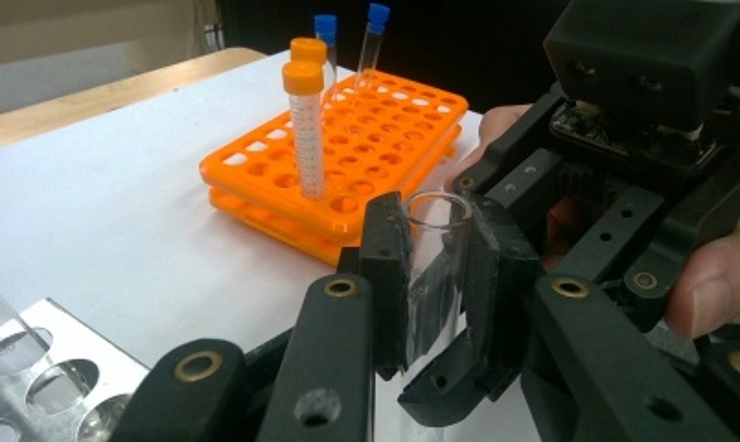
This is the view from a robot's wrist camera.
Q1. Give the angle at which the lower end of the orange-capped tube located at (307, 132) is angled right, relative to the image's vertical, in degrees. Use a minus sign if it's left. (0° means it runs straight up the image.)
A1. 4

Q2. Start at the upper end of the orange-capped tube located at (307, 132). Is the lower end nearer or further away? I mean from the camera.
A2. further away

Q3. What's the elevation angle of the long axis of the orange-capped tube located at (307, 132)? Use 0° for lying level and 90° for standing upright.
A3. 85 degrees

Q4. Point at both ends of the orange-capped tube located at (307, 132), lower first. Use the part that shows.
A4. (312, 198) and (302, 61)

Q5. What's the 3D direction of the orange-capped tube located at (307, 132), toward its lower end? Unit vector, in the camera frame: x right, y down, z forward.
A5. (-0.04, 0.72, 0.70)

